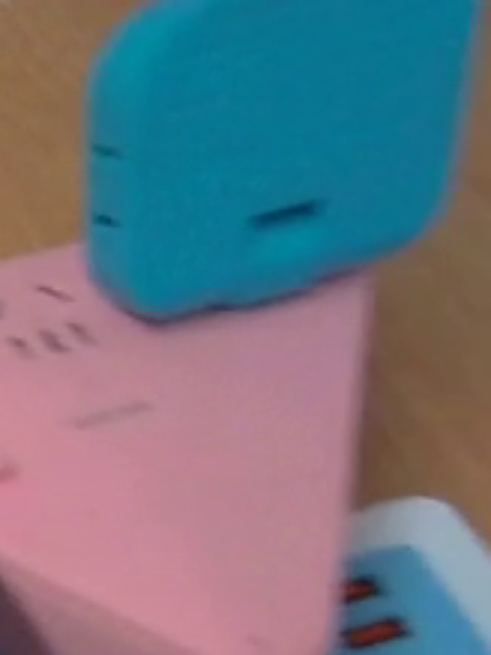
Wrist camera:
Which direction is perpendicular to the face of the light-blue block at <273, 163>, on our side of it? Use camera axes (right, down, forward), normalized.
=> x=0.55, y=0.32, z=-0.77
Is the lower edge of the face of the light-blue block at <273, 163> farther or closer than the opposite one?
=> Farther
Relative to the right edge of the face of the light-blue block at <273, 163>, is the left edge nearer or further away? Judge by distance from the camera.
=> Nearer
